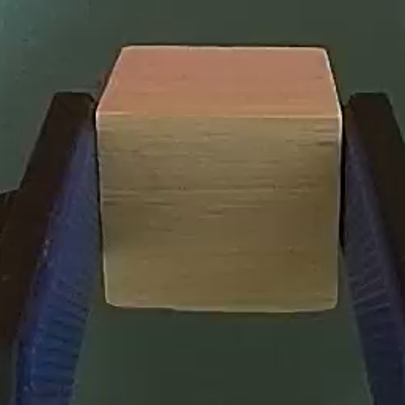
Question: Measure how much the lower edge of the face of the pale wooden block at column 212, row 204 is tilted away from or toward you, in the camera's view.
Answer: away by 33 deg

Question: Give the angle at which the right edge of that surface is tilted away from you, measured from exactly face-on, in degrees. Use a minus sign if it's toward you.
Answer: -2

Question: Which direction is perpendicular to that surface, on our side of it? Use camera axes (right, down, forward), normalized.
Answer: [-0.04, 0.54, -0.84]

